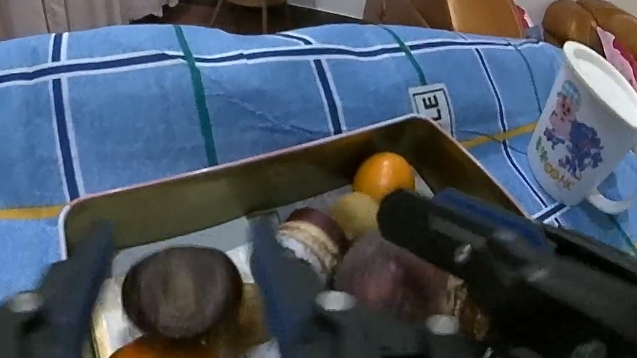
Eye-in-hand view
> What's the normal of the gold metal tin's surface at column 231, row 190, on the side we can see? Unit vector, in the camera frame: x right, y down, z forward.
x=0.52, y=0.71, z=-0.47
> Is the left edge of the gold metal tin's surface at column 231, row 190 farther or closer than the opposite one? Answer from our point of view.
Closer
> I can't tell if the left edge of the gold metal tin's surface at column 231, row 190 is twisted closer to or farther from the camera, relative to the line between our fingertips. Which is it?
Closer
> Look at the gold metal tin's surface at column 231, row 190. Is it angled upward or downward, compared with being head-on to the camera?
Down
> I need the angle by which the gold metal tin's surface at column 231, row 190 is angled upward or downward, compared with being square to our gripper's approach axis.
Down by 27°
